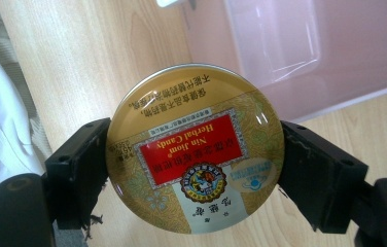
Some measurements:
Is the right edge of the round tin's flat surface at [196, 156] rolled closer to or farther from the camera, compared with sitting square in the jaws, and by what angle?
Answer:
closer by 1°
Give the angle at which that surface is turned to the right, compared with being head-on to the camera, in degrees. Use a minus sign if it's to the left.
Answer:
6
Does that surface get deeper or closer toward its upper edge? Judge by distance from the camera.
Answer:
closer
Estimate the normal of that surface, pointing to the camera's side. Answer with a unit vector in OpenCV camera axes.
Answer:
x=0.09, y=0.20, z=-0.97
